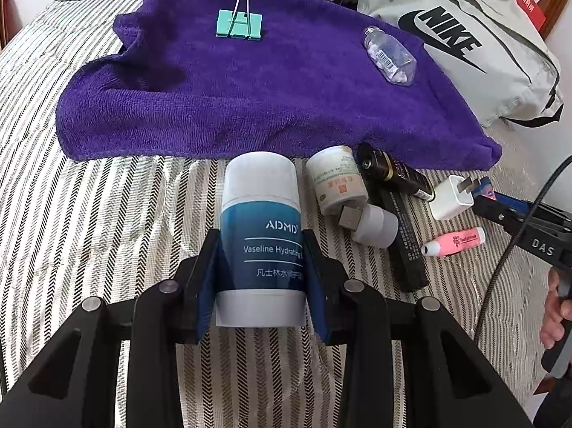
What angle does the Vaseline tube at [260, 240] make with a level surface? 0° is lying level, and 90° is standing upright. 3°
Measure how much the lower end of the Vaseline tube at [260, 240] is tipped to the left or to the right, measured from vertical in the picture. to the right by 2°
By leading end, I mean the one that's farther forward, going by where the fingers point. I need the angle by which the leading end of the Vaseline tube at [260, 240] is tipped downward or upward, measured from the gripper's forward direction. upward by 41°
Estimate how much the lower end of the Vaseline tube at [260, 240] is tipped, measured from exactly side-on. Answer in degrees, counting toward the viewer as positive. 21
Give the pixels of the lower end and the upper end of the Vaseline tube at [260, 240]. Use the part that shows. [263, 328] and [258, 151]
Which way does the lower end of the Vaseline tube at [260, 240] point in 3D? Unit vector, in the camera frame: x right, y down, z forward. [0.08, 0.91, -0.41]
